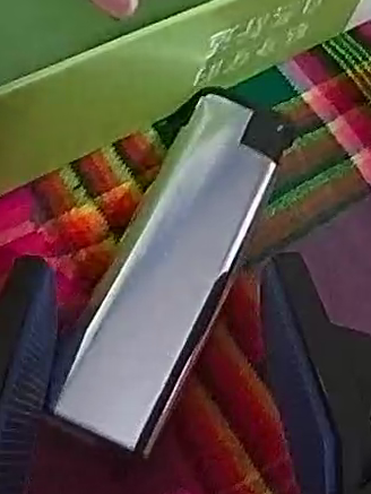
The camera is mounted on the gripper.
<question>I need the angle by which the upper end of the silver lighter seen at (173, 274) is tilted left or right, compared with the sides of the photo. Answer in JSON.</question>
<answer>{"direction": "right", "degrees": 24}</answer>
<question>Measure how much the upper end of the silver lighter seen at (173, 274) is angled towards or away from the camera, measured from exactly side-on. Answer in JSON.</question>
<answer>{"direction": "away", "degrees": 22}</answer>
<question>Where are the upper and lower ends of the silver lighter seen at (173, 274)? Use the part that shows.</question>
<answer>(247, 105) and (96, 441)</answer>
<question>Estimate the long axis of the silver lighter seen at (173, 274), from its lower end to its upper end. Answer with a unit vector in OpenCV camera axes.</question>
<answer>[0.37, -0.84, 0.39]</answer>
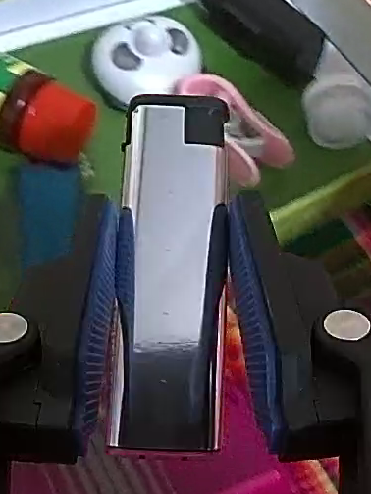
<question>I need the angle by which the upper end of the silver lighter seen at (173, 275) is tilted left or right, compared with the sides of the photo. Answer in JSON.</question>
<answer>{"direction": "right", "degrees": 3}</answer>
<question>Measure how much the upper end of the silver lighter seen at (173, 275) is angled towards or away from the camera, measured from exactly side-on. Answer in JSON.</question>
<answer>{"direction": "away", "degrees": 12}</answer>
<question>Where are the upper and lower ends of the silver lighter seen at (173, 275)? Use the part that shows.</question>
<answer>(181, 95) and (164, 454)</answer>
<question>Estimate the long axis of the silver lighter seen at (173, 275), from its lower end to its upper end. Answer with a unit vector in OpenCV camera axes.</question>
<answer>[0.04, -0.97, 0.23]</answer>
